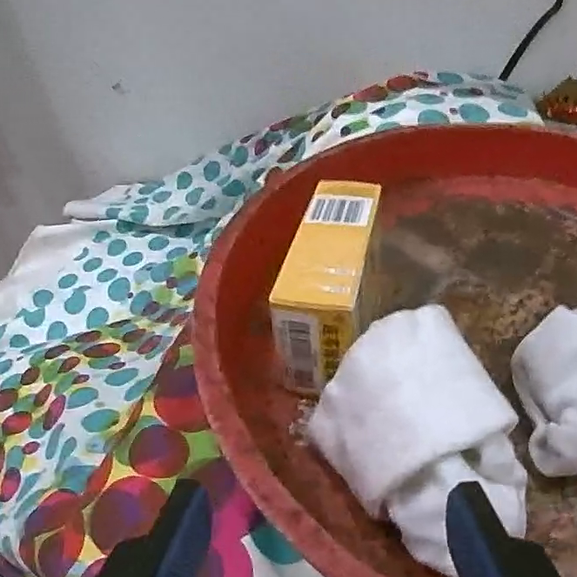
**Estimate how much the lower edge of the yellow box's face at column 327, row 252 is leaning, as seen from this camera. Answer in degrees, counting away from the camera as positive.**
-53

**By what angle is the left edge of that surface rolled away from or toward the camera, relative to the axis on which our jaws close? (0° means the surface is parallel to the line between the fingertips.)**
Away by 3 degrees

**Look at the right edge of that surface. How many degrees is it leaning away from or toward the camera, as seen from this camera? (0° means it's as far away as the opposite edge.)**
Toward by 4 degrees

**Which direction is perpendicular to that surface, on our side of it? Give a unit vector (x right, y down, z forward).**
[-0.10, -0.76, -0.65]

